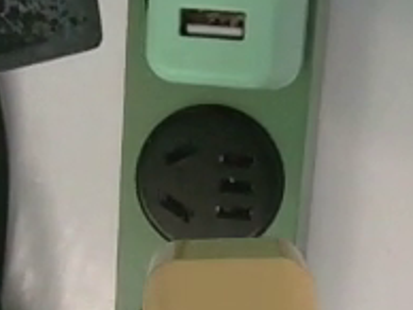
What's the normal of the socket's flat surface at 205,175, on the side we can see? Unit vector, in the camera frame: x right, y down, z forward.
(-0.21, 0.08, -0.97)
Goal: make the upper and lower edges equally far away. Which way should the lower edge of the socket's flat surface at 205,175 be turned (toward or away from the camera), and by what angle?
turn it toward the camera by 6 degrees
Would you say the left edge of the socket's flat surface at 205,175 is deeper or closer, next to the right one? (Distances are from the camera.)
deeper
